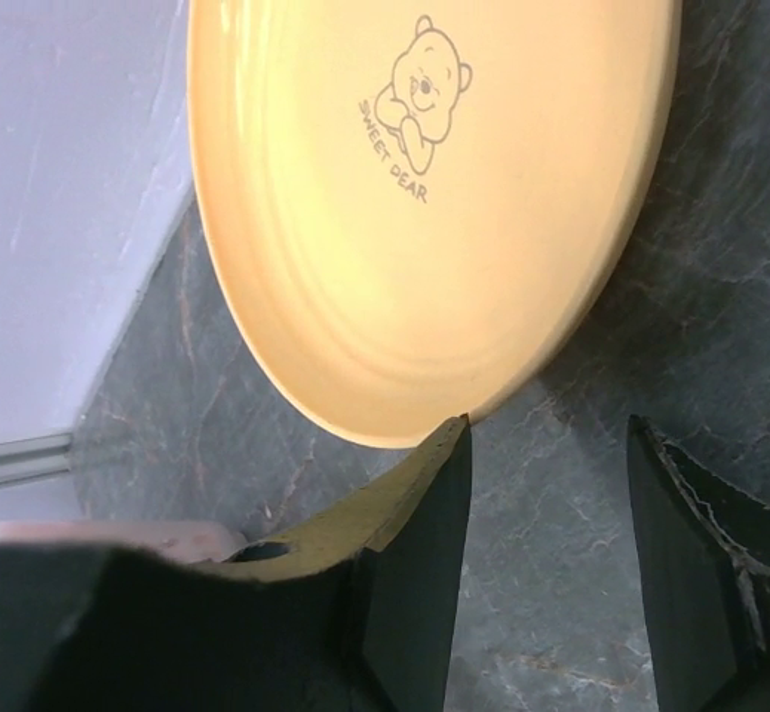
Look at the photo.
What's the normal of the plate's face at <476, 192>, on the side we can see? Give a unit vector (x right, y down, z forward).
(-0.80, 0.11, -0.59)

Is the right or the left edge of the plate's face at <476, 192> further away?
the left edge

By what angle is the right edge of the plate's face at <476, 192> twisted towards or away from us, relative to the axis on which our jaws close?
38 degrees towards us

